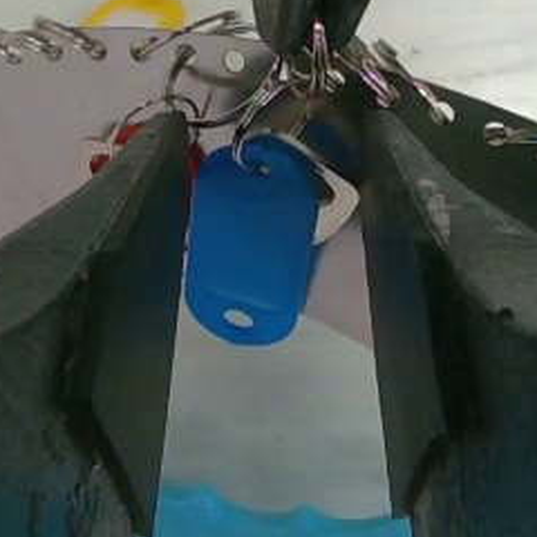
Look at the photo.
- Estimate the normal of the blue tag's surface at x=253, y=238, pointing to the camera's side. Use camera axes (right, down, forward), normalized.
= (-0.19, 0.47, -0.86)
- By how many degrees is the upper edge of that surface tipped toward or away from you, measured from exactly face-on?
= Toward by 27 degrees
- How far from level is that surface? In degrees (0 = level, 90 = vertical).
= 36 degrees
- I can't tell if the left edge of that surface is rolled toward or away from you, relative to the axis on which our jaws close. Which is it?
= Away
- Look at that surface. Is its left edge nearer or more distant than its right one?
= More distant
